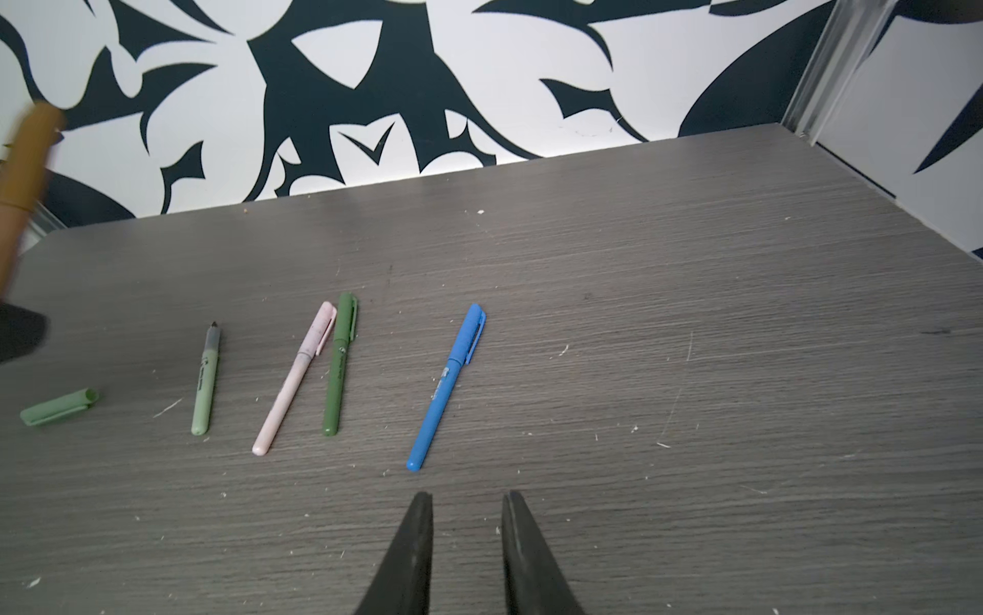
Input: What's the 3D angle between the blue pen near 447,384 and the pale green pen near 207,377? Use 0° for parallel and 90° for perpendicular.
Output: 43 degrees
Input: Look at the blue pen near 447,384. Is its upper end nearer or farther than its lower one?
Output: farther
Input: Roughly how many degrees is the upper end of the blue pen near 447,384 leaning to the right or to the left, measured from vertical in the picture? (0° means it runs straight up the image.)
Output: 24 degrees to the right
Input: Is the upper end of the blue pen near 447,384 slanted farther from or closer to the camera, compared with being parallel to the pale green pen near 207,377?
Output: closer to the camera
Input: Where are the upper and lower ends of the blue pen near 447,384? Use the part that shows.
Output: 481,306 and 409,469
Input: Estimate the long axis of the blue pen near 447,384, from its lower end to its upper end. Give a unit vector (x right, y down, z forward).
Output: (0.32, -0.73, 0.61)
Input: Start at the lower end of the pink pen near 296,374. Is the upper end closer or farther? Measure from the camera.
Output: farther
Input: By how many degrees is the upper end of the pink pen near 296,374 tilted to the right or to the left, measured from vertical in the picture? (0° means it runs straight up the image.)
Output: 27 degrees to the right
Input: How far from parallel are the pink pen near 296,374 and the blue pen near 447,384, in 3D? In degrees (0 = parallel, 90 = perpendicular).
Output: 12 degrees
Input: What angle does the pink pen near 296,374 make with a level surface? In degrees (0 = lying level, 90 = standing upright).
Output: 1 degree
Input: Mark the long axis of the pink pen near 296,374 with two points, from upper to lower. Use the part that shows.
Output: 332,304 and 255,454
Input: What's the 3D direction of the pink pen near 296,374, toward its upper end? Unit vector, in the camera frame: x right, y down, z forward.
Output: (0.11, -0.75, 0.65)
